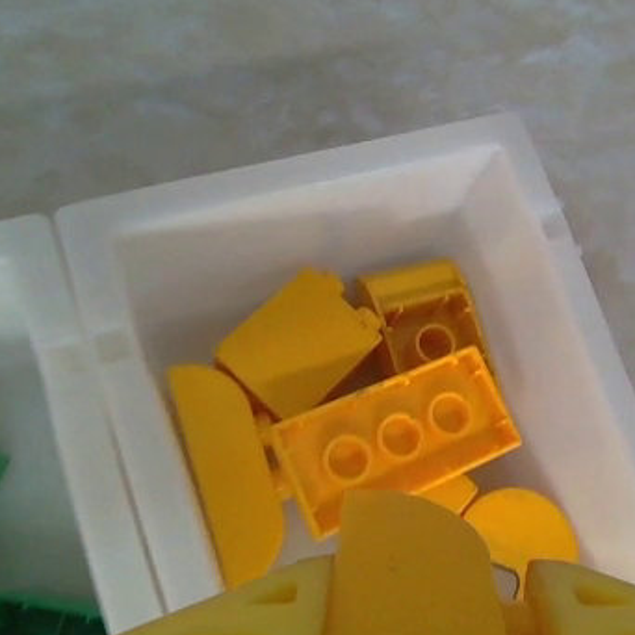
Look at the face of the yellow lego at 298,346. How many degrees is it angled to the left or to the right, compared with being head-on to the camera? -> 6° to the right.
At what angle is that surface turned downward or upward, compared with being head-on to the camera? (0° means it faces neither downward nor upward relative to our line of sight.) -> 15° upward.
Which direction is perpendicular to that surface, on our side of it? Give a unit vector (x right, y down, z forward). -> [0.12, -0.30, -0.95]
